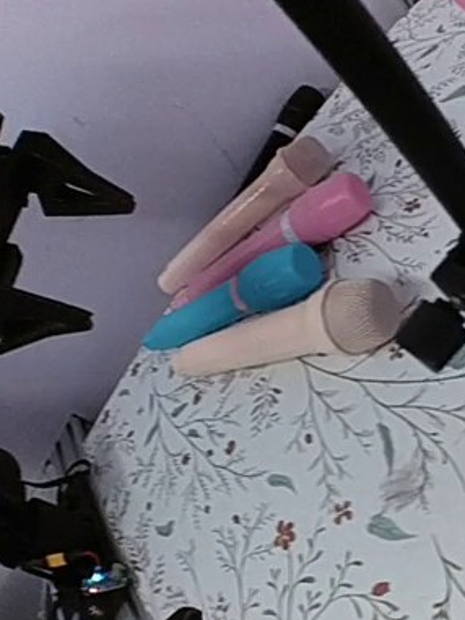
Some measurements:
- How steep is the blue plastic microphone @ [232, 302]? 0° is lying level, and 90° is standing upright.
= 4°
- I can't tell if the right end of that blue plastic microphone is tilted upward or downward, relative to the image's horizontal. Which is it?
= Up
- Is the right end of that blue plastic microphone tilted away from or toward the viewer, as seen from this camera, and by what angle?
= Toward by 51°
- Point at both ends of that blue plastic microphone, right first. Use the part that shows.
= [321, 260] and [144, 345]
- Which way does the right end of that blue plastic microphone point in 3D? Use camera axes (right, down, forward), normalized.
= (0.59, -0.27, -0.76)
